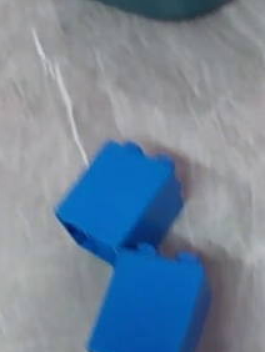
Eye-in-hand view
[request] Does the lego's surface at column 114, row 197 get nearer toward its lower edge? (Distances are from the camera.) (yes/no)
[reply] yes
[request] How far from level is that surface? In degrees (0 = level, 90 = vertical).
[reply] 1 deg
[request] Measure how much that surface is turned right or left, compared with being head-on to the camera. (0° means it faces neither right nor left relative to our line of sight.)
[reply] left by 17 deg
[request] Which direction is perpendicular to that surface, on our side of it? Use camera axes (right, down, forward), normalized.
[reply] (-0.23, -0.49, -0.84)
